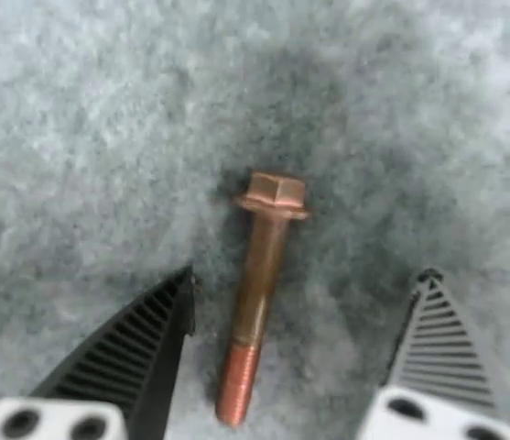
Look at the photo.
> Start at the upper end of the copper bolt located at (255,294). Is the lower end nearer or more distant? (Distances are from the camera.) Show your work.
Ends: lower (227,425); upper (281,175)
Axis, upper to lower (right, down, forward): [-0.20, 0.96, 0.19]
Result: More distant
